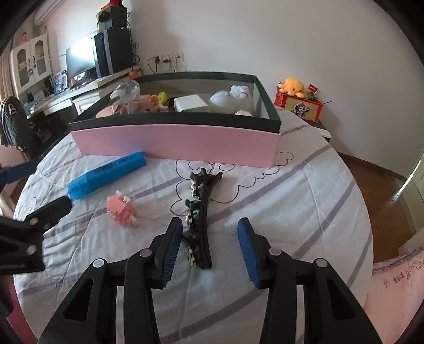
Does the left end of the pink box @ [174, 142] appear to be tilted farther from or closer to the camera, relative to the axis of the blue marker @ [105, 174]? farther from the camera
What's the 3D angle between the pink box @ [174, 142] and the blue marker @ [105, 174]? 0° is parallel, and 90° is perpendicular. 46°
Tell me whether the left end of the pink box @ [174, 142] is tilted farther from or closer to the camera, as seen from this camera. farther from the camera
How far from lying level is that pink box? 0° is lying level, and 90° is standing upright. 1°
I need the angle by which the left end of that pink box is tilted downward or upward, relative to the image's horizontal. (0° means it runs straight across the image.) 3° upward
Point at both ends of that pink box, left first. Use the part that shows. [70, 142] and [279, 153]
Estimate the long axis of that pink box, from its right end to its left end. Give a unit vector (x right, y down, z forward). (-0.99, -0.10, 0.08)
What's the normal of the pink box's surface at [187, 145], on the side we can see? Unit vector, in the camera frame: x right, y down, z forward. (-0.13, 0.67, -0.73)
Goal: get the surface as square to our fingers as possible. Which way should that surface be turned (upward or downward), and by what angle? turn it 31° upward
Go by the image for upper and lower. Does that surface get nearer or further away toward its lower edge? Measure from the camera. further away
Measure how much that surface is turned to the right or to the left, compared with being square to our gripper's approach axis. 9° to the left
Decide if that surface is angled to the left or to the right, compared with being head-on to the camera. to the left
